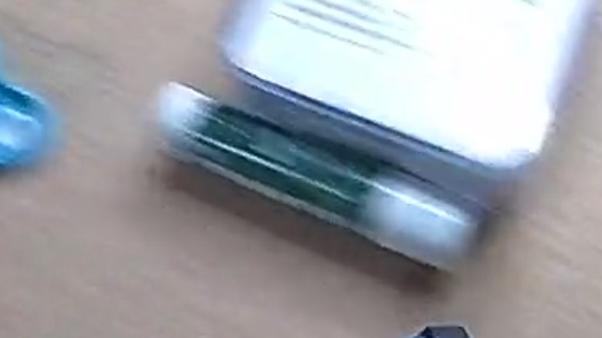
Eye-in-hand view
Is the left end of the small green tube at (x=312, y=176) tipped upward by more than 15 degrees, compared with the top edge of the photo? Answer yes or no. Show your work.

Ends: left (x=154, y=107); right (x=469, y=245)
Result: Yes.

